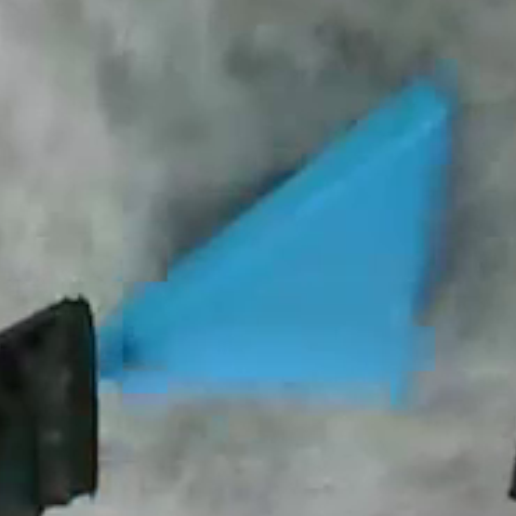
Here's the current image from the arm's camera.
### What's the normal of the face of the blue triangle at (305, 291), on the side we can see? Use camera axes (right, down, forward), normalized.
[0.09, 0.56, -0.82]

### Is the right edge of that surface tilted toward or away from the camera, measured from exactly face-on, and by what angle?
away by 8 deg

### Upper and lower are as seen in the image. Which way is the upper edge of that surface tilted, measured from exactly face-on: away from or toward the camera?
toward

